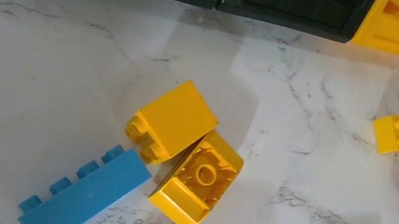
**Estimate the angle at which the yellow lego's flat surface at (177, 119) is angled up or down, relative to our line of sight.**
Up by 15 deg

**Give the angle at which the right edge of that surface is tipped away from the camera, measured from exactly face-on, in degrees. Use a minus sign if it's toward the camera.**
21

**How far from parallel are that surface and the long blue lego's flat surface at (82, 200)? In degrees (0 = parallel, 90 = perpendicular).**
1 deg

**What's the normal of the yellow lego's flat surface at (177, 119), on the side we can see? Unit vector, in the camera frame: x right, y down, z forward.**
(0.40, -0.26, -0.88)

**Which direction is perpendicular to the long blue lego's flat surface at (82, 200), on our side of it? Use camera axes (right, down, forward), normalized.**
(0.40, -0.27, -0.87)

